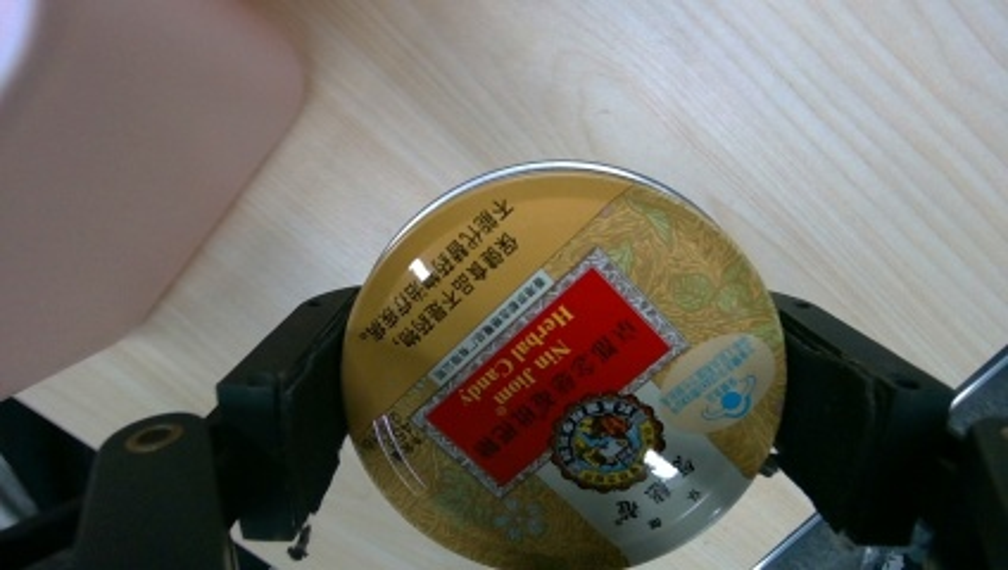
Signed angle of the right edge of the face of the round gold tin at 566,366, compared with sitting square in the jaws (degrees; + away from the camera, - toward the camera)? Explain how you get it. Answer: Normal (right, down, forward): [-0.04, 0.24, -0.97]
Line between the fingertips: [1.00, 0.01, 0.01]
Result: -3
